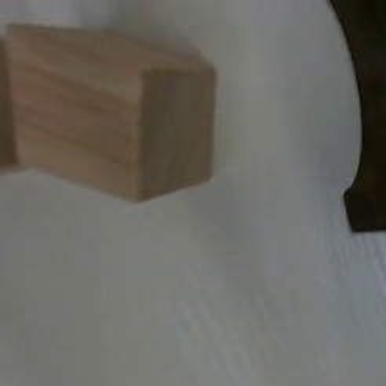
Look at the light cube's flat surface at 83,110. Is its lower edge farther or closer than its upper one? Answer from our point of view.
Farther.

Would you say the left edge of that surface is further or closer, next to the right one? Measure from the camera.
Further.

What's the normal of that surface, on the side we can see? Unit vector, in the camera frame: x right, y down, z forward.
x=-0.48, y=0.24, z=-0.84

